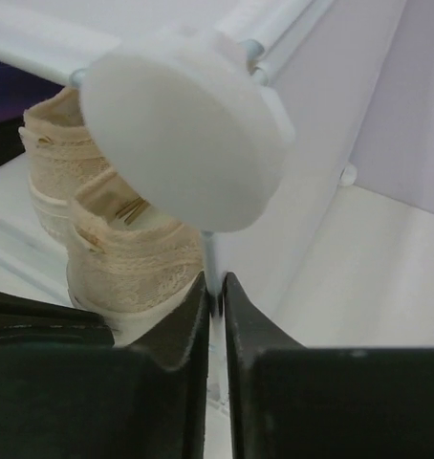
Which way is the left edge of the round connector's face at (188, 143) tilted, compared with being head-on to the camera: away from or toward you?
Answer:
Away
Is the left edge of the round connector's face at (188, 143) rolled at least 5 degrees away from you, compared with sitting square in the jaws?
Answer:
Yes
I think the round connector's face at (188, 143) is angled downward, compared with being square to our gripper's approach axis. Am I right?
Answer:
No
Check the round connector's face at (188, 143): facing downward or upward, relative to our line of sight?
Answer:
Down
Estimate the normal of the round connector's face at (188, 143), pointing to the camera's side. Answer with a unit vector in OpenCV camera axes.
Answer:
[-0.28, 0.64, -0.72]
